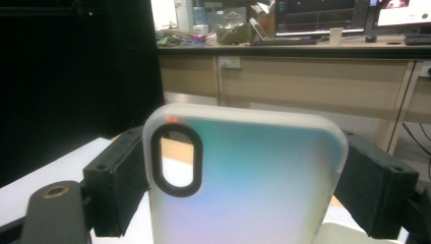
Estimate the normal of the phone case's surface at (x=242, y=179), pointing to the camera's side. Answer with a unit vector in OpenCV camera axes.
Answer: x=-0.07, y=0.36, z=-0.93
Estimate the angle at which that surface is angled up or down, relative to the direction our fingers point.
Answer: 3 degrees down.
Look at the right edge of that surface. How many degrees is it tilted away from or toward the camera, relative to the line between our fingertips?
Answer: 4 degrees toward the camera.
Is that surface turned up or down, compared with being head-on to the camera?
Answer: Down.
